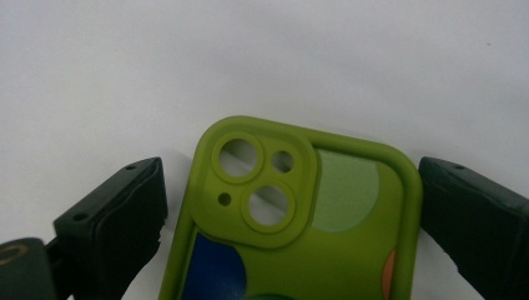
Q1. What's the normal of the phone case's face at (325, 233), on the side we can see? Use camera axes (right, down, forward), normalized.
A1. [-0.05, -0.18, -0.98]

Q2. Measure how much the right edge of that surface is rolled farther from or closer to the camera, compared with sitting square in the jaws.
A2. Closer by 3 degrees.

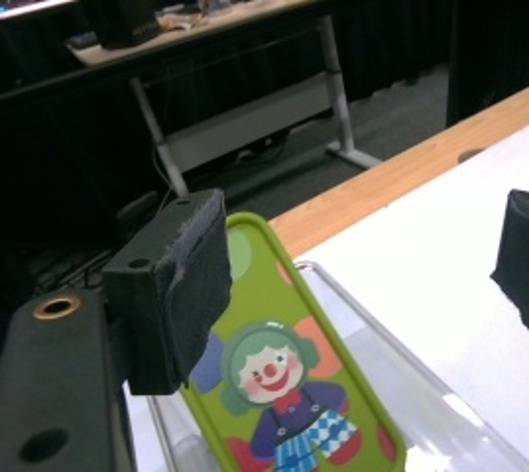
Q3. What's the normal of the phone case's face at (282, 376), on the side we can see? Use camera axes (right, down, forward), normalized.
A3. [0.02, -0.37, -0.93]

